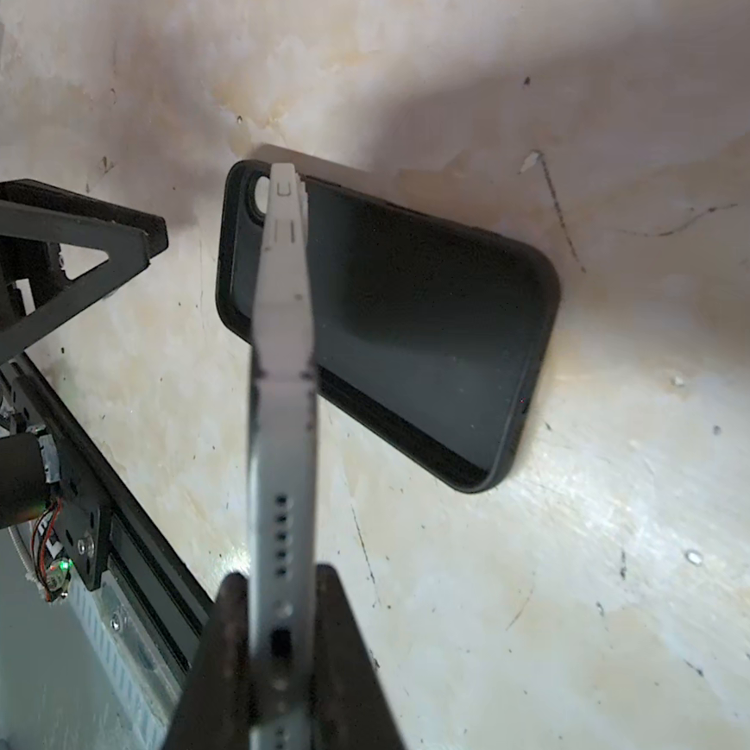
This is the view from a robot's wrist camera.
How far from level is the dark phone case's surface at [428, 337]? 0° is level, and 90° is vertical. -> 3°
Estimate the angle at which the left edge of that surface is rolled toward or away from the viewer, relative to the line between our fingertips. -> 52° away
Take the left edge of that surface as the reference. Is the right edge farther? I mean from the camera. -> no
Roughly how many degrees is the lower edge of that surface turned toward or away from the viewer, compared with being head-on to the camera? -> 10° away
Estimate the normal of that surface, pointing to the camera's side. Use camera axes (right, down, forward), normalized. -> x=-0.67, y=0.18, z=-0.72
